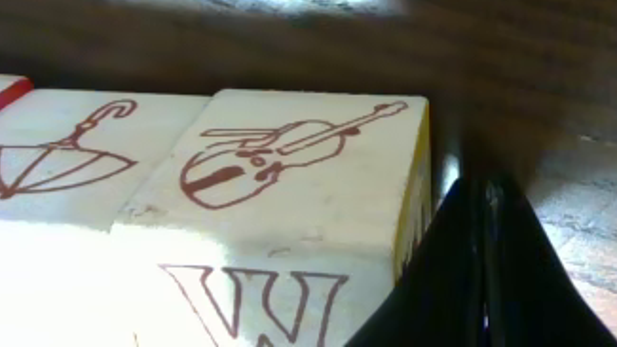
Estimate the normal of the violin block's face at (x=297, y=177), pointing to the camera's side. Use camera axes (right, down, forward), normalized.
(-0.15, -0.73, -0.67)
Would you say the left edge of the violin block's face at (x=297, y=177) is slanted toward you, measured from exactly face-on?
no
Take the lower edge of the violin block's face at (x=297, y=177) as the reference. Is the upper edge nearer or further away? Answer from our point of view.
further away
